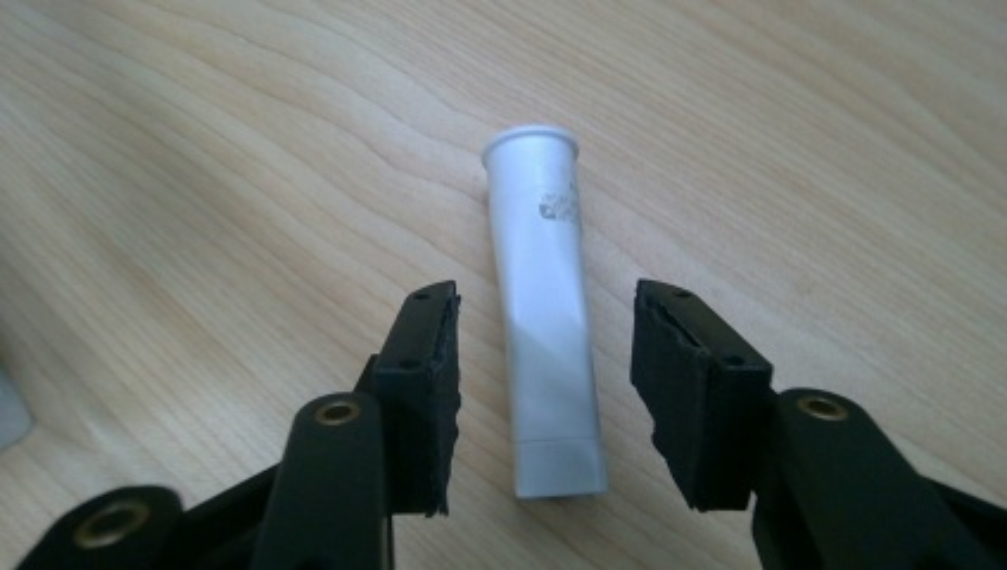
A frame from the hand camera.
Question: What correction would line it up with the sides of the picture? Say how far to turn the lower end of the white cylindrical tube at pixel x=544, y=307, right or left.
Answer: turn it left by 4 degrees

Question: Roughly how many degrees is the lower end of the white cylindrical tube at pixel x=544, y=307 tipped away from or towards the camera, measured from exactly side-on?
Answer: towards the camera by 14 degrees

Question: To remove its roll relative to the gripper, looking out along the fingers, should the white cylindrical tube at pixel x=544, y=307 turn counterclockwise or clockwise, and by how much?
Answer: turn it clockwise by 4 degrees

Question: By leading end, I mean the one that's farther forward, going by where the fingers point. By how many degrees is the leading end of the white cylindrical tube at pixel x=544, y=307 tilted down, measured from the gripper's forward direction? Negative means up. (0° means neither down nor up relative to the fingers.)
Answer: -57

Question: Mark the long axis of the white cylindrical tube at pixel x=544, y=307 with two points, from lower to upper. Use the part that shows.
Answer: x=559, y=495 and x=530, y=126

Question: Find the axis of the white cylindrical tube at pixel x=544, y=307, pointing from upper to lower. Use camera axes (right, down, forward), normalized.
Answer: x=0.06, y=0.96, z=-0.26

